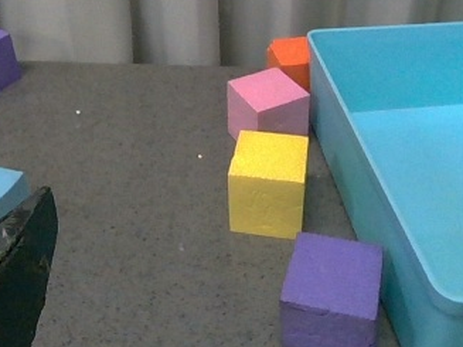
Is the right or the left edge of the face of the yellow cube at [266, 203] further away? the left edge
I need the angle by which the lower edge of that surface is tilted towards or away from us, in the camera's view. 46 deg away from us
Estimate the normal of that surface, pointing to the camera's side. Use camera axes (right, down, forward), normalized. (-0.21, 0.67, -0.71)
